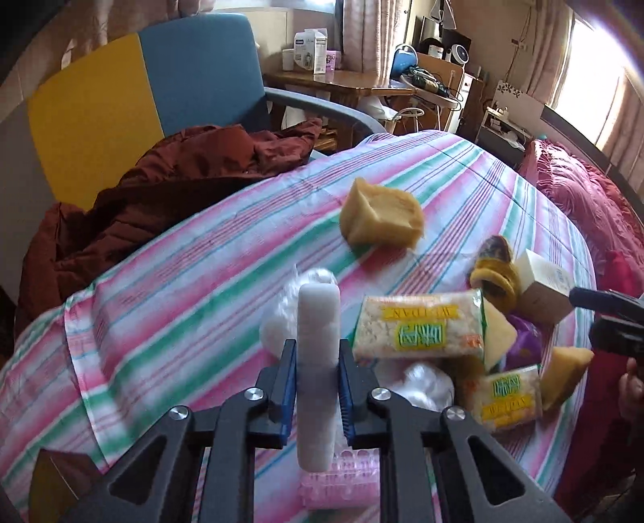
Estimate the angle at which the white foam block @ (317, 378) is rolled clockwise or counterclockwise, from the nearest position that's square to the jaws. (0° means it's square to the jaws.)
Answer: 1 deg clockwise
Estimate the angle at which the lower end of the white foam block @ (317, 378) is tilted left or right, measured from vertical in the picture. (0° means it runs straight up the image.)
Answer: 1 deg left
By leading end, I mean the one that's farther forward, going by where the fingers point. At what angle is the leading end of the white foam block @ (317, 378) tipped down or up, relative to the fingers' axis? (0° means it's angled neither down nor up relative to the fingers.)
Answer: 74 deg up
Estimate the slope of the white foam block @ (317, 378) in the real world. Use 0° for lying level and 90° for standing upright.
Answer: 34 deg
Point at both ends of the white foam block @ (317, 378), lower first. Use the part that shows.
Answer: (315, 472) and (319, 283)
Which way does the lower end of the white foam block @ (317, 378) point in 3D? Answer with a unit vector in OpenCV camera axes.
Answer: (-0.02, 1.00, -0.09)
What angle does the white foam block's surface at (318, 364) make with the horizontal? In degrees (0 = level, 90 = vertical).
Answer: 34 deg
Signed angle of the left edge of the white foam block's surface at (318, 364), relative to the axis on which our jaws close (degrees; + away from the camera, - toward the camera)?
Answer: 1
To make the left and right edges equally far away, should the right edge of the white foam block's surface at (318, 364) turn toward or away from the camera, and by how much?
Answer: turn it 1 deg toward the camera
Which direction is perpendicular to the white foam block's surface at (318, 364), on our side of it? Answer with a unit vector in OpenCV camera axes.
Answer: (0.03, -0.10, -0.99)
